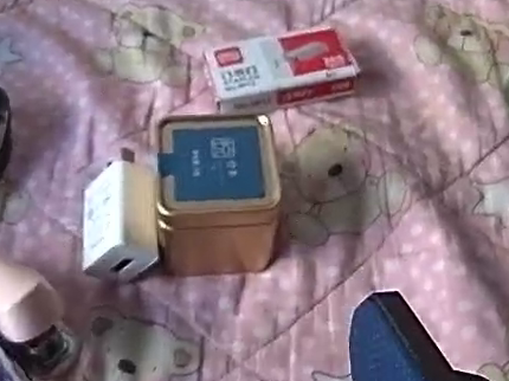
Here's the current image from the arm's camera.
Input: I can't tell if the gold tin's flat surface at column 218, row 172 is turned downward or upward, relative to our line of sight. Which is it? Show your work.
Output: Normal (right, down, forward): (0.06, -0.54, -0.84)
Result: up
